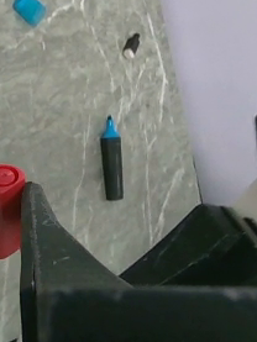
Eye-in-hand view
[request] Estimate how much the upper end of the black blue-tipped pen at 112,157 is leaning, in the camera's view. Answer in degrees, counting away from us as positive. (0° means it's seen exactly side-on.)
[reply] 0
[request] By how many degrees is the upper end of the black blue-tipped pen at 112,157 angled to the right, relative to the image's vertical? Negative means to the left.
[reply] -4
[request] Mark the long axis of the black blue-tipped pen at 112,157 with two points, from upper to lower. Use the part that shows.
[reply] 109,115 and 114,200
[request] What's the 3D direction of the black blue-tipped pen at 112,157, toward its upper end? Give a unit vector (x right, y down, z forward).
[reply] [-0.06, -1.00, -0.03]
